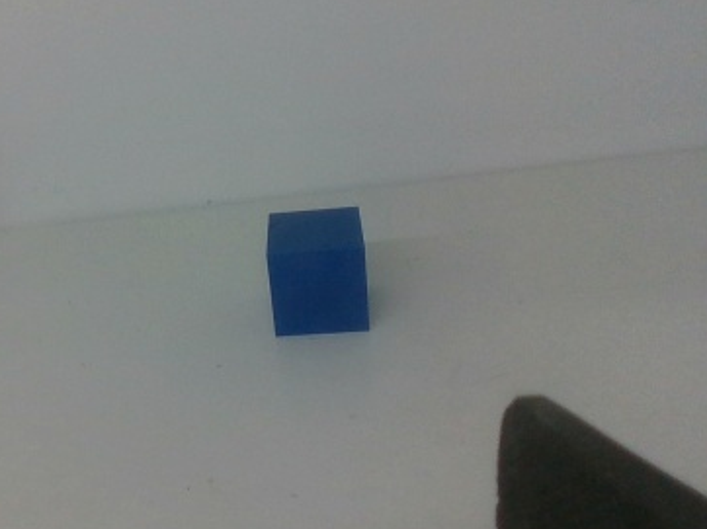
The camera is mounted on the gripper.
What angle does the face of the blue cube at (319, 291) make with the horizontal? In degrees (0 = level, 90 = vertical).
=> 82°
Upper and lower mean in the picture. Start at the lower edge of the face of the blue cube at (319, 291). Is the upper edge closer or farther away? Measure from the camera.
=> Closer
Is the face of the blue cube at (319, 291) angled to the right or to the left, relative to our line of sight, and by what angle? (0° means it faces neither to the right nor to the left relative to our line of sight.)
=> 2° right
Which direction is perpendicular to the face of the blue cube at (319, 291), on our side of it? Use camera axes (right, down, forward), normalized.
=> (0.06, 0.59, -0.81)
